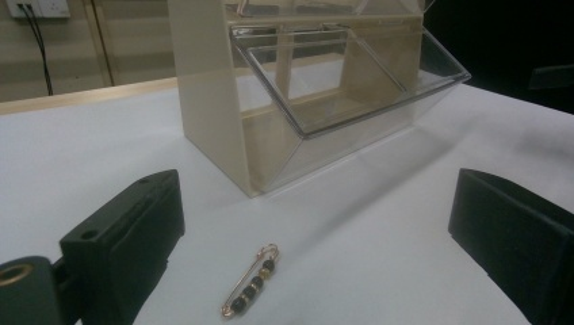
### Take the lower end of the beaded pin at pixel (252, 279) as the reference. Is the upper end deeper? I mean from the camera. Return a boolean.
True

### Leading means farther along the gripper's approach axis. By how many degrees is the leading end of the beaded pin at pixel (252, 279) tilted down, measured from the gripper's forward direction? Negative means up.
-14

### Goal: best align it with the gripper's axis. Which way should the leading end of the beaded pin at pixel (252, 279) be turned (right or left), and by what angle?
Turn it 28 deg left

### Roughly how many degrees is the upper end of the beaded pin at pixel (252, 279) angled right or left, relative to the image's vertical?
35 deg right

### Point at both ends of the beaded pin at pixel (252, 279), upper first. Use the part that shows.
(277, 245) and (225, 317)

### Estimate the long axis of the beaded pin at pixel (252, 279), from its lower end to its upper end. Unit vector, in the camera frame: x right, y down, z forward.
(0.45, -0.47, 0.76)

